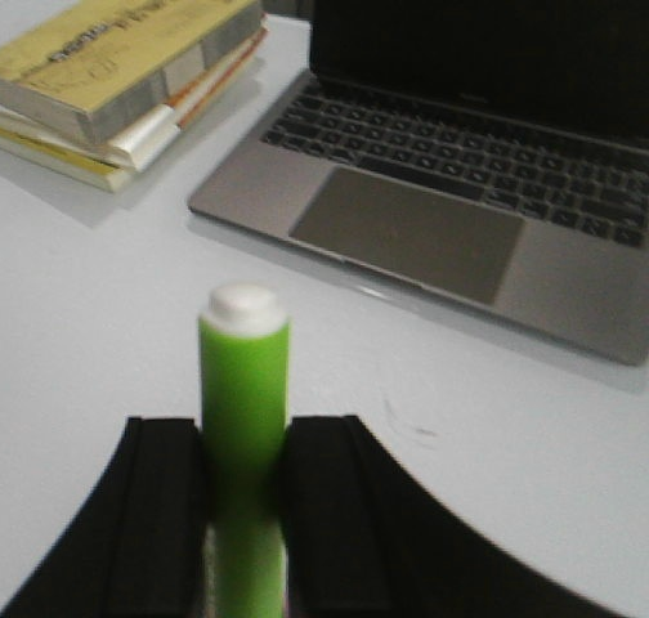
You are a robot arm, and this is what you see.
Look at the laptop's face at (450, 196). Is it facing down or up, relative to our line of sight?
up

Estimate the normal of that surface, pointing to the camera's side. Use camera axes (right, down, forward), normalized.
x=0.04, y=-0.64, z=-0.77

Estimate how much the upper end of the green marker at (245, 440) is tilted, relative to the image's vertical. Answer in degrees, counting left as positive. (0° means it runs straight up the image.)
0

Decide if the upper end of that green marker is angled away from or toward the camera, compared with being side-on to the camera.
toward the camera

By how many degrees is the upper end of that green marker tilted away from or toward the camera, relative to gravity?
22° away from the camera

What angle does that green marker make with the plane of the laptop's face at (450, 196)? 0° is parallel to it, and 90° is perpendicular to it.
67°

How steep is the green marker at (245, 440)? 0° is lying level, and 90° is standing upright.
67°

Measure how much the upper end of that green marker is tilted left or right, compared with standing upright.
8° right

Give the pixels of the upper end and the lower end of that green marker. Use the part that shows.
(245, 283) and (245, 617)

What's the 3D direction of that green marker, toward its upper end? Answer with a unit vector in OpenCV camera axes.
x=0.06, y=-0.89, z=-0.46

